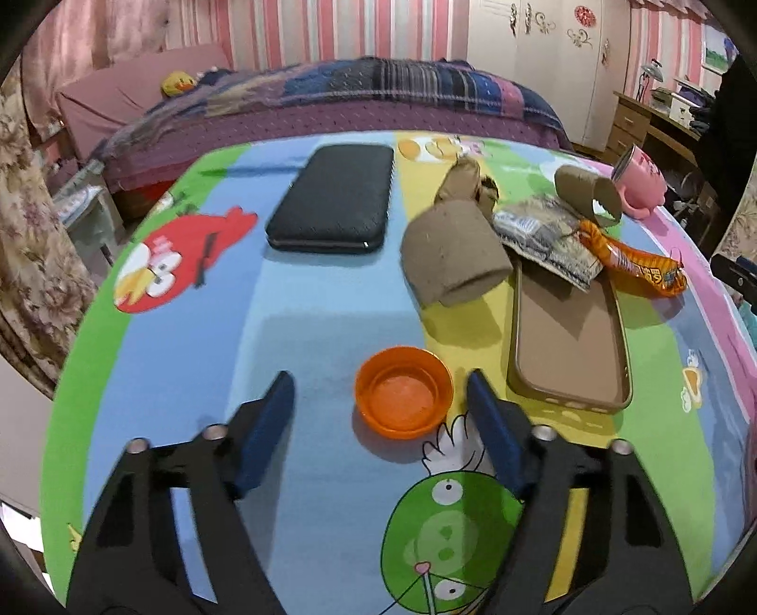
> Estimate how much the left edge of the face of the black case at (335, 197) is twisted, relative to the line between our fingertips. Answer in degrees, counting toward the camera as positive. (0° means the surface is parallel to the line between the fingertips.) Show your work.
Normal (right, down, forward): x=0.03, y=-0.59, z=-0.81
Line between the fingertips: x=1.00, y=0.01, z=0.01
Result: 1
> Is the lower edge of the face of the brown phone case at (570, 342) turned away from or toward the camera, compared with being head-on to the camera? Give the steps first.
Normal (right, down, forward): x=-0.02, y=-0.64, z=-0.77
Result: Toward
